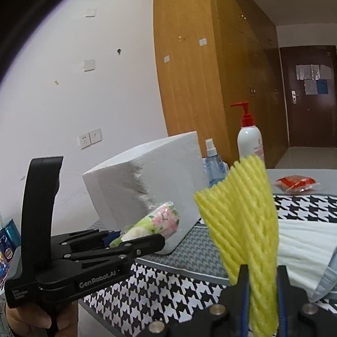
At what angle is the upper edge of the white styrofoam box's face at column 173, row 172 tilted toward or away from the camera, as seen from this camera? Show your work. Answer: Normal (right, down, forward): x=0.74, y=-0.08, z=-0.67
Result: 6° away
